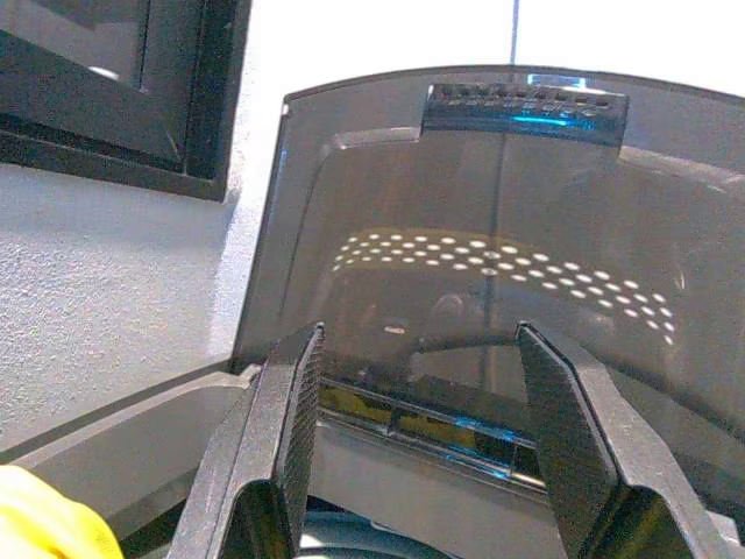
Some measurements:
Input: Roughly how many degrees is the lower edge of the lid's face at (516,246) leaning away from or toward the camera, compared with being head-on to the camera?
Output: 5° toward
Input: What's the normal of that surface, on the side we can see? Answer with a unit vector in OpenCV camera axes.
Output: [-0.36, -0.02, -0.93]
